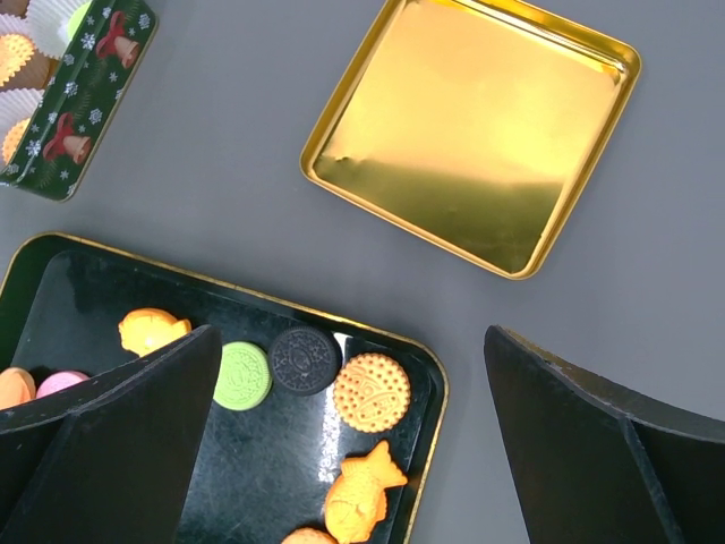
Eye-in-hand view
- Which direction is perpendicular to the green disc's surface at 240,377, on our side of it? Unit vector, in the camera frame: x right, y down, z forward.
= (-0.15, -0.15, -0.98)
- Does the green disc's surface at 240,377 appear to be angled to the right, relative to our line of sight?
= no
